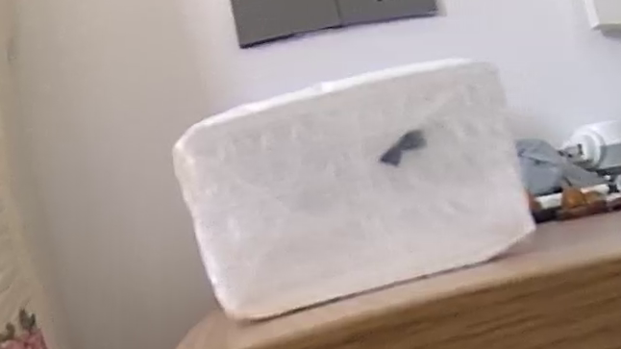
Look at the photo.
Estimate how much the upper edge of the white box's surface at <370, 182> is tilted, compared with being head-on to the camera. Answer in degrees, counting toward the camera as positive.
-14
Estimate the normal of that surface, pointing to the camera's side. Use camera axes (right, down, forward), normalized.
(0.07, -0.26, -0.96)
